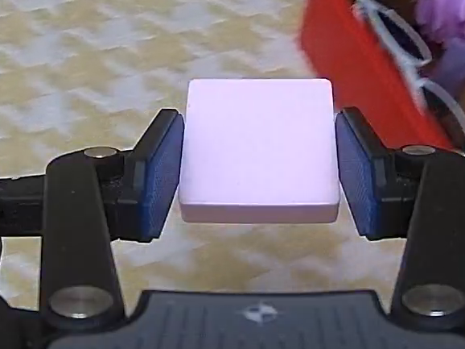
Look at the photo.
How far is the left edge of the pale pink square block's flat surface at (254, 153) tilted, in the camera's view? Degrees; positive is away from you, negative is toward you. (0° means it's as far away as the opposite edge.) 5
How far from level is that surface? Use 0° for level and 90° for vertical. 11°
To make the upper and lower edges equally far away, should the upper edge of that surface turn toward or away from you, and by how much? turn it toward me by 29°
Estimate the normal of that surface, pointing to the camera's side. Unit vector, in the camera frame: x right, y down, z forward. [-0.11, -0.45, -0.89]
